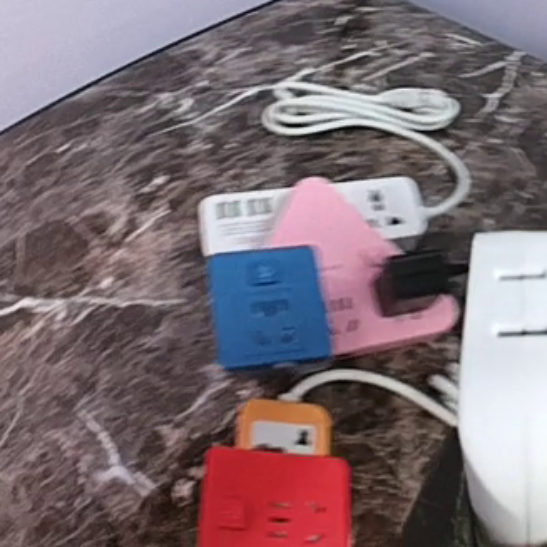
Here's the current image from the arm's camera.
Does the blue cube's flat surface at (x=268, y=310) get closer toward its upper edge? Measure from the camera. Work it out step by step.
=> Normal (right, down, forward): [-0.03, -0.27, -0.96]
Result: nope
